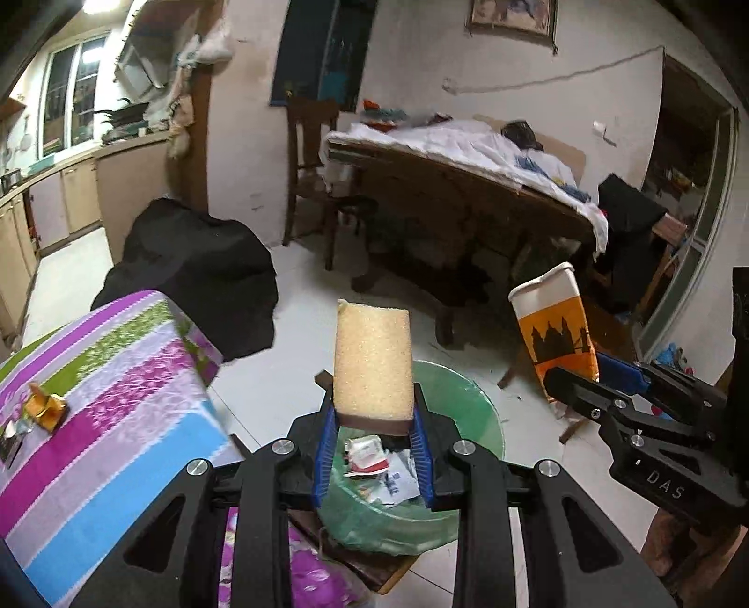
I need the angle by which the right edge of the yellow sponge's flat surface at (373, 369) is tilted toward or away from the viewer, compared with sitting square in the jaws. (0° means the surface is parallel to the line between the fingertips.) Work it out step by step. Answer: Normal (right, down, forward): (0.03, -0.57, -0.82)
Line between the fingertips: (1.00, 0.01, 0.01)
Result: 1° away from the viewer
